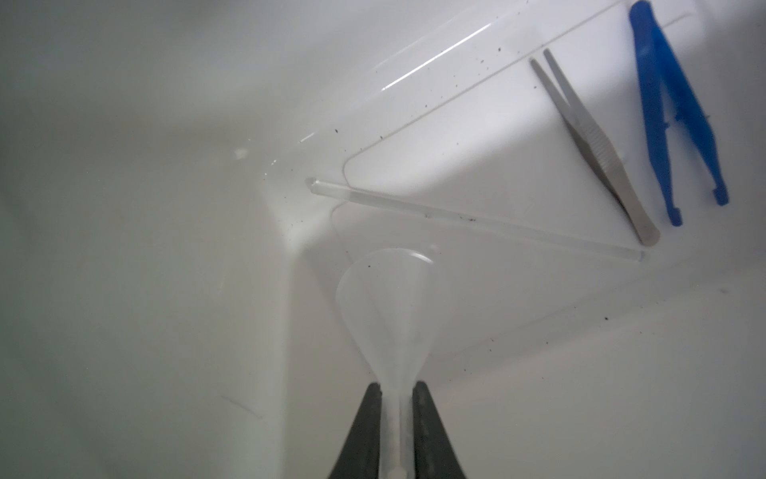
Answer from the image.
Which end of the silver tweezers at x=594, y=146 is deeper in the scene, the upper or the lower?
The lower end.
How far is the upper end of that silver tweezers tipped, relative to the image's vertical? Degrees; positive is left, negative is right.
32
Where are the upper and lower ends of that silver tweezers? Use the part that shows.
x=537, y=54 and x=655, y=244
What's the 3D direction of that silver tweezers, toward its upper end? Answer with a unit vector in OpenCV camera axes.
(-0.66, -0.74, -0.12)
